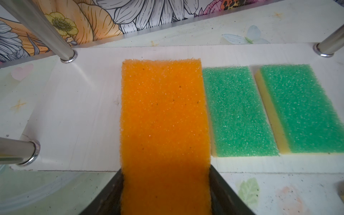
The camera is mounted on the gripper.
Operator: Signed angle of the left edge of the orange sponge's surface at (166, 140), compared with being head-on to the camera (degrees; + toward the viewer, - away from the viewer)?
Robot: 3
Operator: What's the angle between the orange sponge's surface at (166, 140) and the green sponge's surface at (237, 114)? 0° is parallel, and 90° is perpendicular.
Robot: 12 degrees
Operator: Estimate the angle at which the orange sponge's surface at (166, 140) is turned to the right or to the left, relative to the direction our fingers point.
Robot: Right by 5 degrees
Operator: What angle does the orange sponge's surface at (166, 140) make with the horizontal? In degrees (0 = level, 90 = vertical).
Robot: 12 degrees
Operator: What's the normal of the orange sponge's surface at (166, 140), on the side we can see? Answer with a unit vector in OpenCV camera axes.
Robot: [0.10, -0.22, -0.97]
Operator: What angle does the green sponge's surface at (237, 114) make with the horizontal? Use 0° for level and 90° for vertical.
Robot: 0 degrees
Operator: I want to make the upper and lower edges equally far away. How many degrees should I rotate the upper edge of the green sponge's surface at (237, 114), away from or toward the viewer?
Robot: Turn it toward the viewer by 23 degrees
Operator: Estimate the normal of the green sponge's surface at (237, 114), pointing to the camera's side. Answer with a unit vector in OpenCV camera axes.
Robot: [0.00, -0.39, -0.92]
